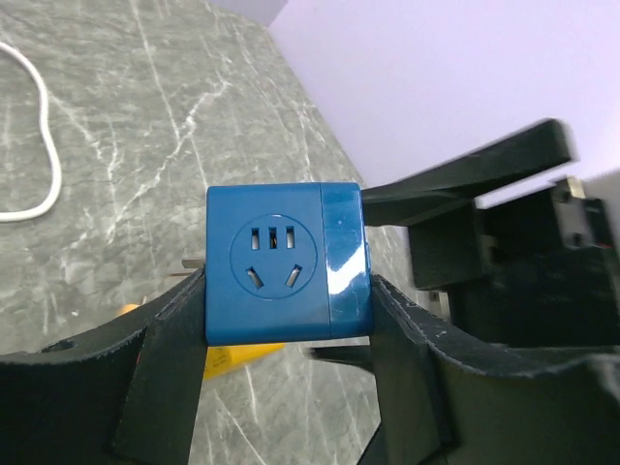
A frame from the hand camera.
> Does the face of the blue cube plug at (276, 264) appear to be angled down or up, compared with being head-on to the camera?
Up.
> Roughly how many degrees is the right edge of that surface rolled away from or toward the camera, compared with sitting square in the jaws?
4 degrees away.
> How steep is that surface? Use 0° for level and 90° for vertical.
45 degrees.
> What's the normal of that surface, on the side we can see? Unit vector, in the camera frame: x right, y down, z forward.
x=0.06, y=-0.29, z=-0.96
